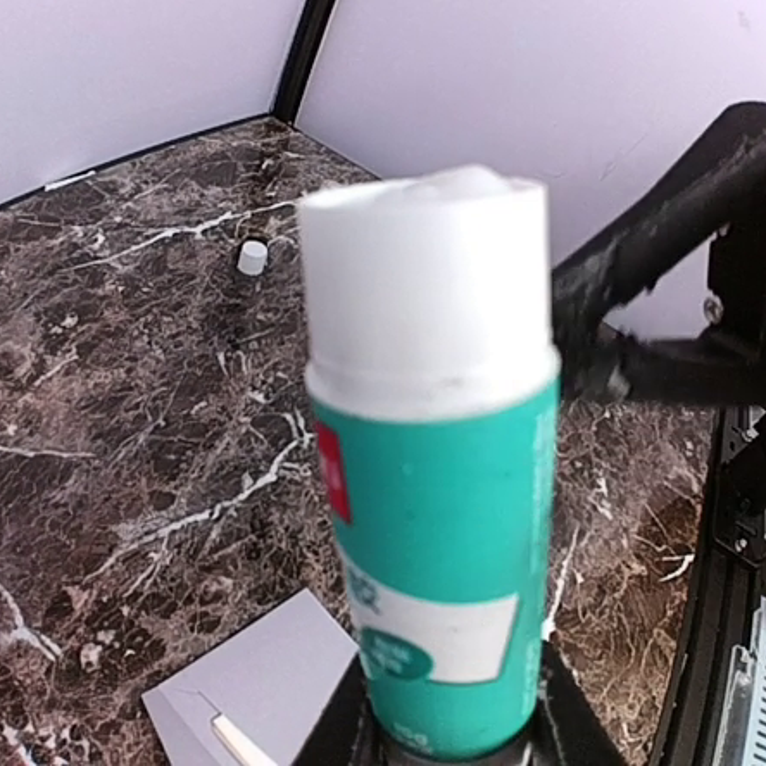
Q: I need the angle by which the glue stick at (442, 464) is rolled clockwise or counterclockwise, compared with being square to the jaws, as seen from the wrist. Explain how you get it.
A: Ends: upper (418, 170); lower (467, 758)
Axis, lower to upper (right, down, forward): [-0.11, -0.92, -0.38]
Fingers: [0.10, -0.45, 0.89]
Result: 3 deg counterclockwise
